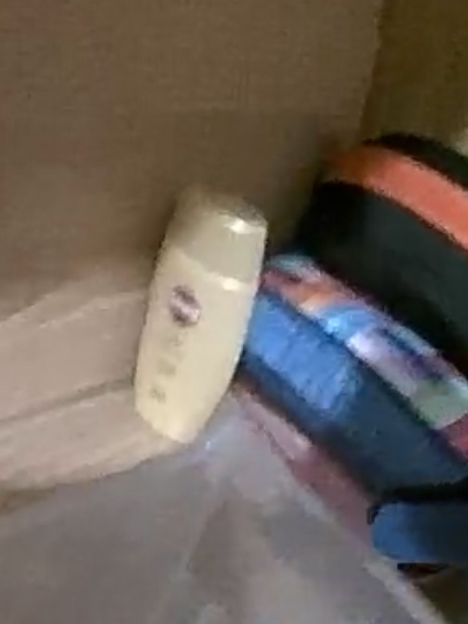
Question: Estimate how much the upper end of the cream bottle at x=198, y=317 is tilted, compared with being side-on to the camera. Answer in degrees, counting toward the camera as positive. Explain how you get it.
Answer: Ends: upper x=229, y=197; lower x=162, y=436
Axis, lower to upper (right, down, forward): (0.29, -0.85, -0.44)
Result: 27

